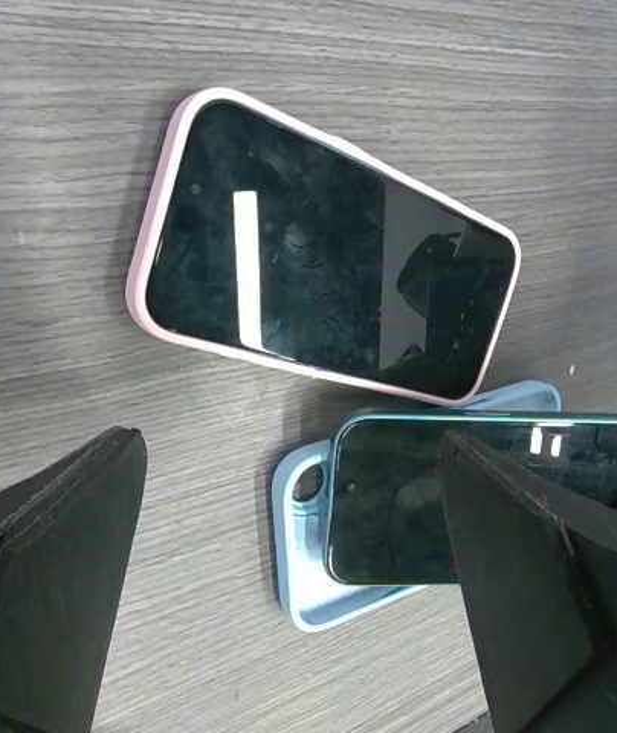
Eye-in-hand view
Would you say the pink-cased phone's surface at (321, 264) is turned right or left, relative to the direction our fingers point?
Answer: right
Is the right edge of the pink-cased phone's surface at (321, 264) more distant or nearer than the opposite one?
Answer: more distant
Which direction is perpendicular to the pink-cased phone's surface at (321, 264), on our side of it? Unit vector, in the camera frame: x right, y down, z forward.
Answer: x=0.51, y=0.22, z=-0.83
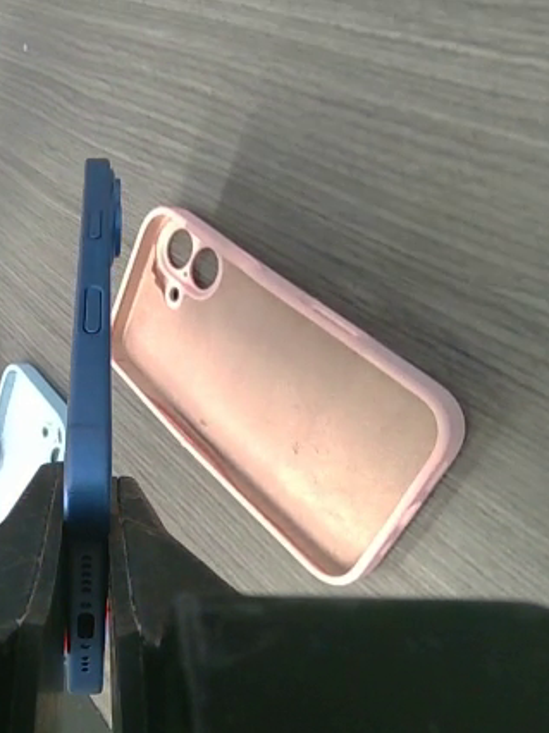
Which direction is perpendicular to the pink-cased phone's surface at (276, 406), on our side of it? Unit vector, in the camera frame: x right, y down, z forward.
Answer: x=-0.65, y=0.07, z=-0.76
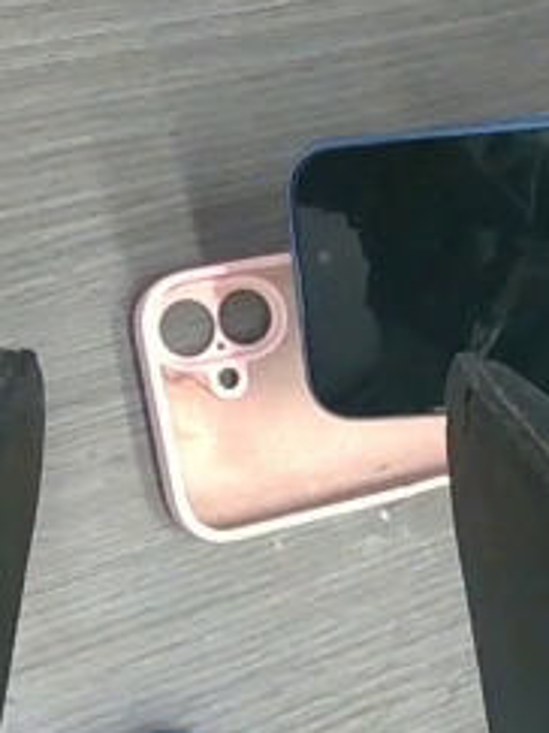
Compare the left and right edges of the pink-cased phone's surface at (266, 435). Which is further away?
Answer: the right edge
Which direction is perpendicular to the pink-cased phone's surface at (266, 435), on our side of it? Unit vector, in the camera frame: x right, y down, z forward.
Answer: x=0.38, y=-0.04, z=-0.92
